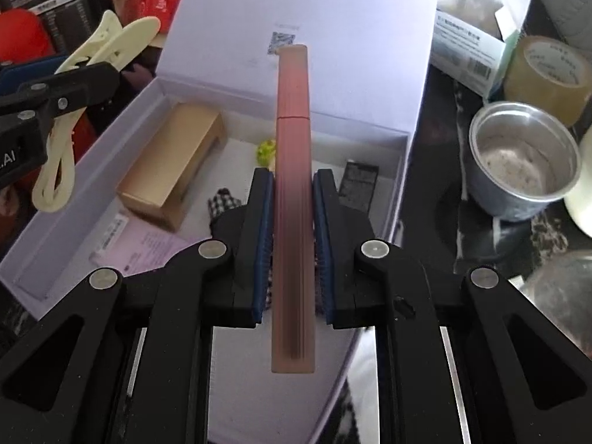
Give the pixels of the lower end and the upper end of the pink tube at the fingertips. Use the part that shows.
(295, 373) and (291, 45)
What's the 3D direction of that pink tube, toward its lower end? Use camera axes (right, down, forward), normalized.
(0.02, 0.94, -0.33)
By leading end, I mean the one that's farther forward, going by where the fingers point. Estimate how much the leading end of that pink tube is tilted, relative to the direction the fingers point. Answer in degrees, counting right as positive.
-1
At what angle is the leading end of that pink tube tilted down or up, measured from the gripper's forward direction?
34 degrees up
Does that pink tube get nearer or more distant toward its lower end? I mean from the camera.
nearer
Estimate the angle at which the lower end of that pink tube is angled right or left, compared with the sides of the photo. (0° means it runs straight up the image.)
1 degree right
